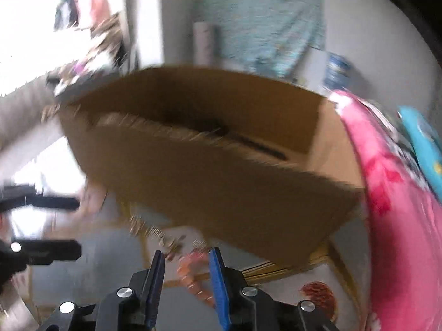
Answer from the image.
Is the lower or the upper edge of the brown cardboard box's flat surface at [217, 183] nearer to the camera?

Upper.

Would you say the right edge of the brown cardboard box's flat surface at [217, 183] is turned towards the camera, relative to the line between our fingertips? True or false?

True.

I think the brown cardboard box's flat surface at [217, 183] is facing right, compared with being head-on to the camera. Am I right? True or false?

False.

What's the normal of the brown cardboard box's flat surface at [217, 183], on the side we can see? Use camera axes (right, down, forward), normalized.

(-0.36, 0.57, -0.74)

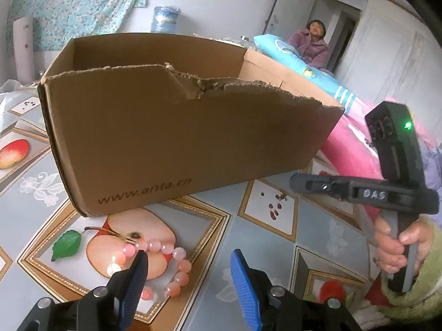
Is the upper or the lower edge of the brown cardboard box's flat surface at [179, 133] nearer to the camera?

Upper.

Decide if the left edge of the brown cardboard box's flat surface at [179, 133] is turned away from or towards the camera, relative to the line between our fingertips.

Towards.

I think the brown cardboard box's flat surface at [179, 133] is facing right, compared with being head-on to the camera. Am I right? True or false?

True.

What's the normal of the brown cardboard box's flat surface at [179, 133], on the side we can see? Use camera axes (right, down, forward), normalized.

(0.48, 0.70, -0.53)

